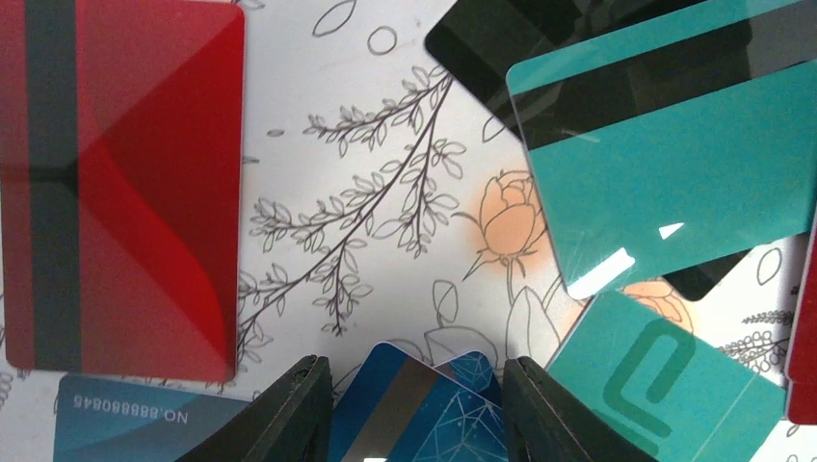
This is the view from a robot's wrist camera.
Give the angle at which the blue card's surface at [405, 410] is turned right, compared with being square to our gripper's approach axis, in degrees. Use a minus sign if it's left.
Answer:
-1
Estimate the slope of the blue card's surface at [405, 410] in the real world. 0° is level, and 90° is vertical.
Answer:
5°
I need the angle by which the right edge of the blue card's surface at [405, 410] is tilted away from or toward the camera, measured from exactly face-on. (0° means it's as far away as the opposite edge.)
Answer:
4° toward the camera
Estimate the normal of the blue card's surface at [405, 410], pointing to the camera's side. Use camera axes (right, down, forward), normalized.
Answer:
x=-0.05, y=0.04, z=-1.00
